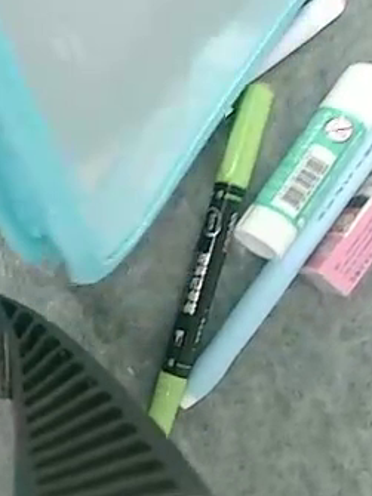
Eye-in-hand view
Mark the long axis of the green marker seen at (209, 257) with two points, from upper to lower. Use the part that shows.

(261, 84) and (158, 429)

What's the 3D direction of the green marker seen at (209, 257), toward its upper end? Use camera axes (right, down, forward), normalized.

[0.28, -0.95, 0.10]

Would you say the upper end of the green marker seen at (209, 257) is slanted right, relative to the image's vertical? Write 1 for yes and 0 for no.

1

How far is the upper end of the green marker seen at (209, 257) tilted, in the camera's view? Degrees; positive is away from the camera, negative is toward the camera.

6

